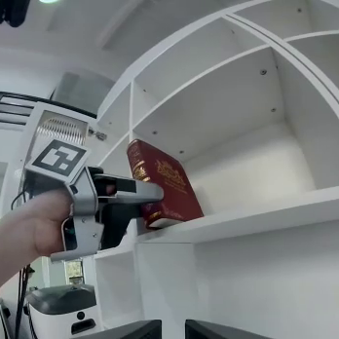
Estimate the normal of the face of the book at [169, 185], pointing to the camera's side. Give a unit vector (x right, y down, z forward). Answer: (0.66, -0.65, -0.38)
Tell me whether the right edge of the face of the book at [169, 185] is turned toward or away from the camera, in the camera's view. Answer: Away from the camera
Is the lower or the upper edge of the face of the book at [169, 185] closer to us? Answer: The lower edge
